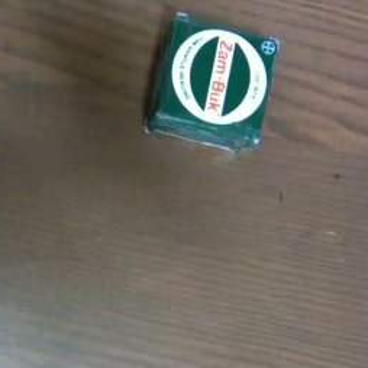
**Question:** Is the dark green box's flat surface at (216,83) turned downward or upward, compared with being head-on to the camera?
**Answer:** Upward

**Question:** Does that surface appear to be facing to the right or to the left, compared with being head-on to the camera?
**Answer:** To the right

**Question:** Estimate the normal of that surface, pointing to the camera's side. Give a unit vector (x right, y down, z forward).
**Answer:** [0.38, -0.21, -0.90]

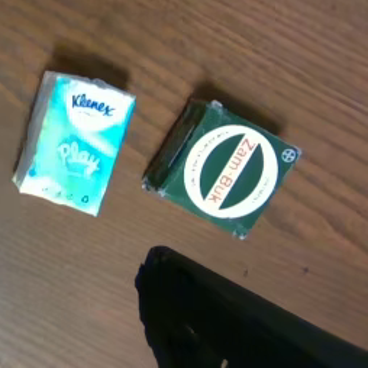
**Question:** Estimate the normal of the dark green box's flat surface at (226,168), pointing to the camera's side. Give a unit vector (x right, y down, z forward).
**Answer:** [0.47, 0.22, -0.85]

